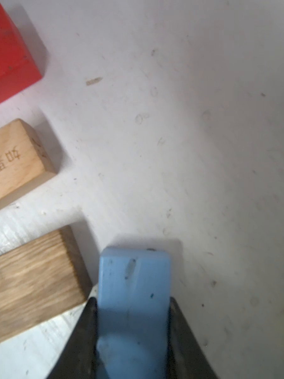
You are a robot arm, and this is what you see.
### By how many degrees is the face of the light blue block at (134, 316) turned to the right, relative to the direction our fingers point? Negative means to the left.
1

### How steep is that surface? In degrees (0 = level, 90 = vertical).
4°

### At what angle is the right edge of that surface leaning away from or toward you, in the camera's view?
away by 1°

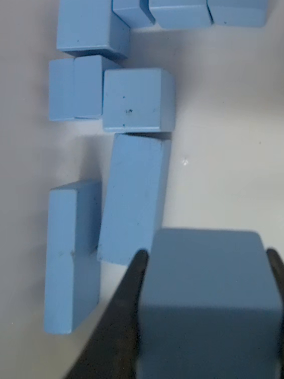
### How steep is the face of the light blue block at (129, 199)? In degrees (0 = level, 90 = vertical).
0°

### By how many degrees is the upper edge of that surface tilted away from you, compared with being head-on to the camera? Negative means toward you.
-9

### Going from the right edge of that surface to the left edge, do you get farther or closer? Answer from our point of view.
farther

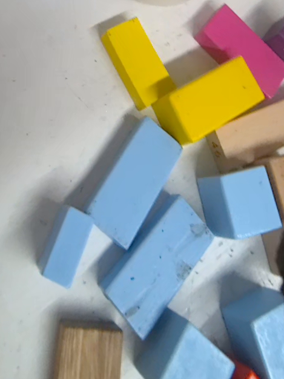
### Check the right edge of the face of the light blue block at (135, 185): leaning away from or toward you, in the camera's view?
away

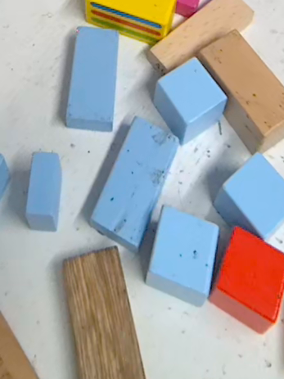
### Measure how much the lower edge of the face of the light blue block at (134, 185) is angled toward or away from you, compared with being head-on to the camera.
toward by 17°

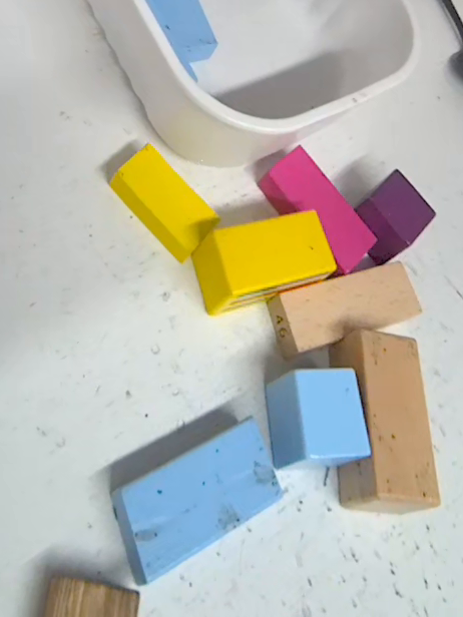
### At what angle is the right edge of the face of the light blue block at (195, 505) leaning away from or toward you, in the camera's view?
away by 20°

